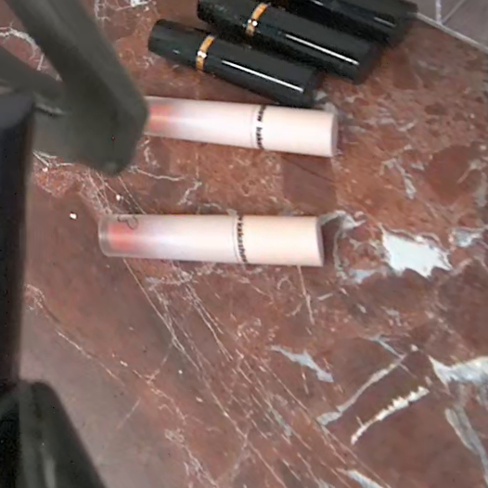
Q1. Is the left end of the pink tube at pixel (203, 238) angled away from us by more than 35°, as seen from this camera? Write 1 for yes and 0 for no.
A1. 0

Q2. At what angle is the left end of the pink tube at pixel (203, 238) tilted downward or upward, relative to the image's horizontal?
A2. 2° up

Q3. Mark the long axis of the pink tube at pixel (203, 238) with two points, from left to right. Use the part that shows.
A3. (98, 235) and (322, 242)

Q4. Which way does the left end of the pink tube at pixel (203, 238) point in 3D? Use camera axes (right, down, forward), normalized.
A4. x=-0.98, y=0.02, z=0.22

